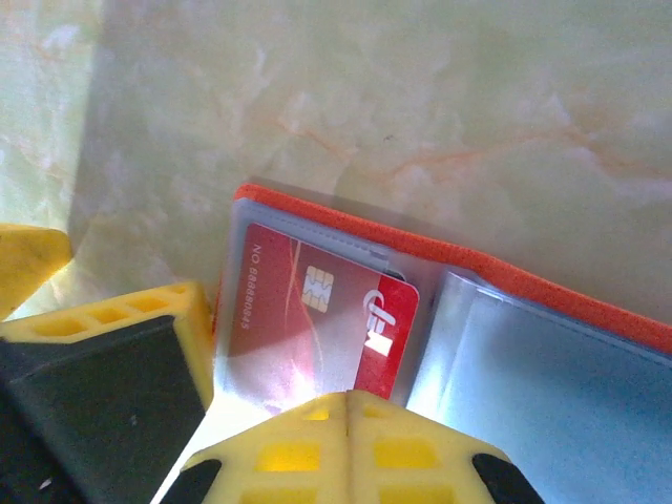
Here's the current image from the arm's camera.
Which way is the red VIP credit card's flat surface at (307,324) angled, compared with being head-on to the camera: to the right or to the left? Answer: To the left.
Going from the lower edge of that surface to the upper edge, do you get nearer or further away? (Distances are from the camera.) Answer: Nearer.
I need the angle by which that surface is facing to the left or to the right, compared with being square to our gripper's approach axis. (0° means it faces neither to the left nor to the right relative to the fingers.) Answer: 32° to the left.
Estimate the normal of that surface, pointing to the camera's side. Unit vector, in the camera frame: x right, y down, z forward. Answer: [-0.53, 0.18, -0.83]
